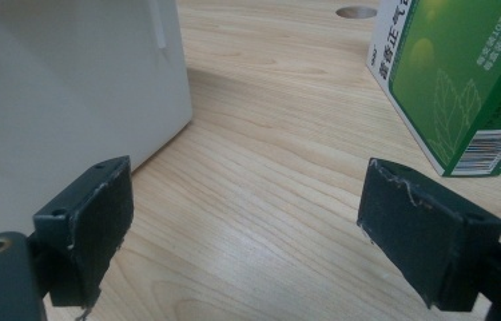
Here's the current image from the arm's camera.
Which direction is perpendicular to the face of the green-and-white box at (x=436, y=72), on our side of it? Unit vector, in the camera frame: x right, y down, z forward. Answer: [-1.00, 0.05, 0.01]
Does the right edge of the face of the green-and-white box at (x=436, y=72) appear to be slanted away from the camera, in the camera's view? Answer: No
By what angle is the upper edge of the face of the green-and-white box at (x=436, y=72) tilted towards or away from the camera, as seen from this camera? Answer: 0 deg
